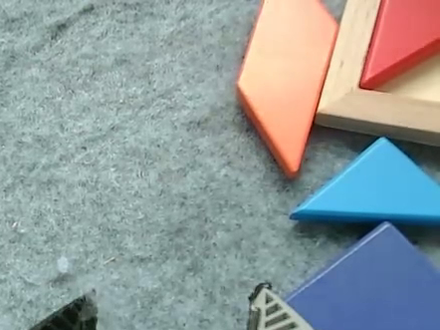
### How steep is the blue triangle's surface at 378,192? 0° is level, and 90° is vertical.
1 degree

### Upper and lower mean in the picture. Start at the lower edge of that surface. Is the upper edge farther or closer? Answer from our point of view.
Farther

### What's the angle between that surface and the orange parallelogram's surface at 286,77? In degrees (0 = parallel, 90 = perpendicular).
2 degrees

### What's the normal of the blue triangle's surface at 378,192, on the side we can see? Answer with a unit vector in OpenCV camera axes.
x=-0.04, y=-0.34, z=-0.94

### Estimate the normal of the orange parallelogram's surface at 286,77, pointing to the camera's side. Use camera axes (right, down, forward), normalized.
x=-0.03, y=-0.32, z=-0.95

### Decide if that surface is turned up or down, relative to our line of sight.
Up

